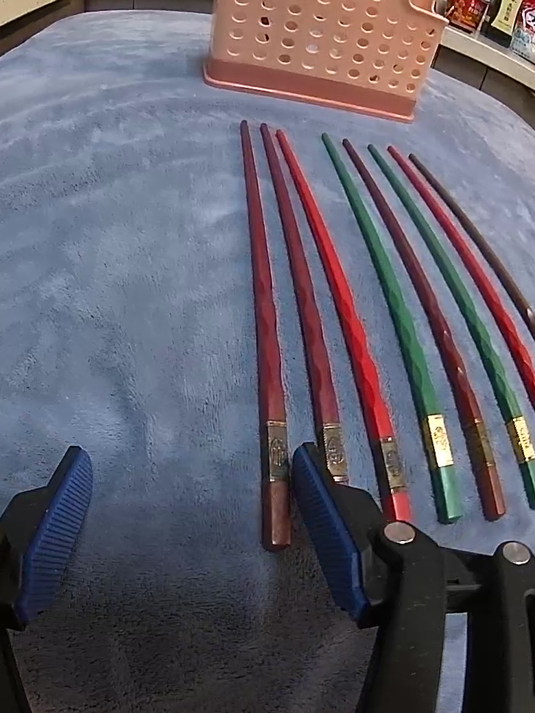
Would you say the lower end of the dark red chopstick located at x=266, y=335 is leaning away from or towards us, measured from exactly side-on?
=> Towards.
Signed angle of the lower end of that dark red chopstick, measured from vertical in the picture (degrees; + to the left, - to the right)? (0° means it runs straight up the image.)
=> -5
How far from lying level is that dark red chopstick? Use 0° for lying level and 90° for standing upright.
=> 0 degrees.
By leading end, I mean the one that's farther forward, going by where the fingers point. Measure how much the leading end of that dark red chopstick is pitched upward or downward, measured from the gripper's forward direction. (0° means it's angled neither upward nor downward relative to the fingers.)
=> 41 degrees up.
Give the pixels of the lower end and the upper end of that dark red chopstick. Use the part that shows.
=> x=276, y=550 and x=242, y=121
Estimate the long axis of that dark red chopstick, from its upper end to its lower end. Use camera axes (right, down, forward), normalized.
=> x=0.06, y=0.85, z=-0.53
